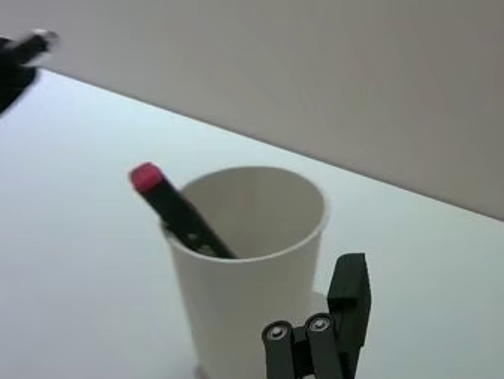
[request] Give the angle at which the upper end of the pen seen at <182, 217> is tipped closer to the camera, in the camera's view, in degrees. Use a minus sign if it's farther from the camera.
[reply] 36
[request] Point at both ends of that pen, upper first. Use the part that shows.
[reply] <135, 169> and <227, 264>
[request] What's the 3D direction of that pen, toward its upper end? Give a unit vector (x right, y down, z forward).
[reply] (-0.49, -0.63, -0.61)
